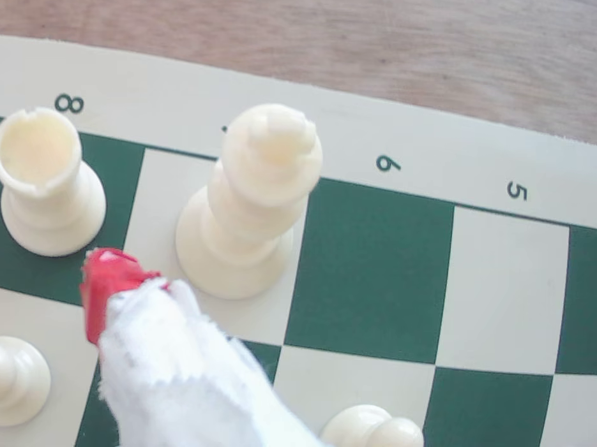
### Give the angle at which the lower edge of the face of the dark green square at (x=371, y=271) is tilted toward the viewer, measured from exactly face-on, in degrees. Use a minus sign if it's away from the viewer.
12

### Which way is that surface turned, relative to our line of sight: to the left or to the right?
right

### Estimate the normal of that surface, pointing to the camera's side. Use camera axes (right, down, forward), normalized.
(0.19, -0.27, -0.94)

